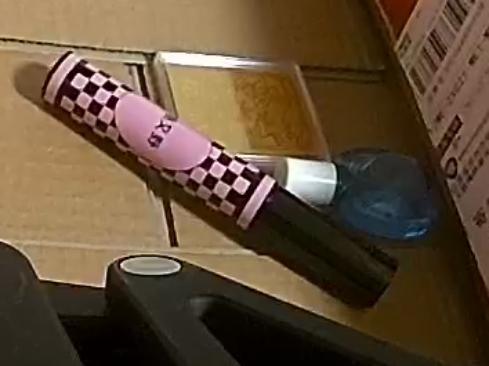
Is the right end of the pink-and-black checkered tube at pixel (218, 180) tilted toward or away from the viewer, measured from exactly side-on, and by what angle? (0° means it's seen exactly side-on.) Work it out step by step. Ends: right (382, 294); left (52, 67)
Axis, left to right (right, down, forward): x=0.83, y=0.56, z=0.00
Result: 2 degrees toward
